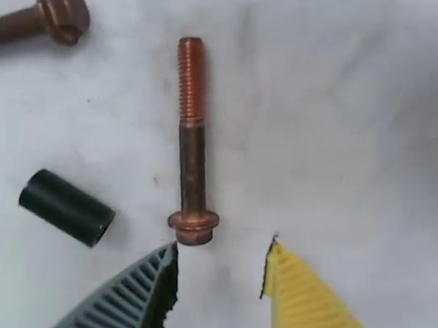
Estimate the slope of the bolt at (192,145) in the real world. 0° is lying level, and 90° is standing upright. 1 deg
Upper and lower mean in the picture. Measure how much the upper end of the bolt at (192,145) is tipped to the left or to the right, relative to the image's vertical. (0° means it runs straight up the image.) 1 deg left
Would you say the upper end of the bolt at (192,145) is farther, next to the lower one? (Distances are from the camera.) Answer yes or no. No
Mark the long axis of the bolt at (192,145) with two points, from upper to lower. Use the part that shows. (191,37) and (193,245)
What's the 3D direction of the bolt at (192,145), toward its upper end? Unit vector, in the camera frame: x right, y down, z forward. (0.01, -0.97, -0.24)
